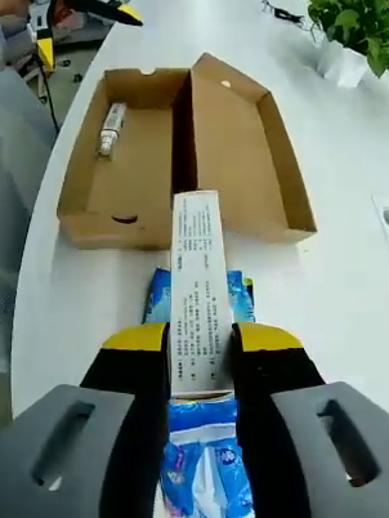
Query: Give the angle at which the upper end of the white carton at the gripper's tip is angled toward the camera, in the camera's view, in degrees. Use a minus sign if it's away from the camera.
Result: -30
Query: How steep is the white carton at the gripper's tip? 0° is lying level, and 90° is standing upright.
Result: 12°.
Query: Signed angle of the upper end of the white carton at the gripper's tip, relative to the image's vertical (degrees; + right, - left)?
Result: -1
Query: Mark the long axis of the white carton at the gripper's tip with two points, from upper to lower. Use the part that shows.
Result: (x=198, y=191) and (x=200, y=396)
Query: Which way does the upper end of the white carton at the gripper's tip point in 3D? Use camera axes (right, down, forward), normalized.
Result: (0.00, -0.84, 0.55)
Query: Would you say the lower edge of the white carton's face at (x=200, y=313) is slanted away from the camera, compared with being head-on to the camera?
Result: No.
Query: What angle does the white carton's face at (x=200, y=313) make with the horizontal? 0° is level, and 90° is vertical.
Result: 14°.
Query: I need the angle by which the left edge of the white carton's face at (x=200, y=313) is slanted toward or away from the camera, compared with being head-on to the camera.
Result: 2° away from the camera.
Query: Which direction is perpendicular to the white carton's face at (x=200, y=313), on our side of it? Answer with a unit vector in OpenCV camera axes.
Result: (-0.05, -0.55, -0.83)
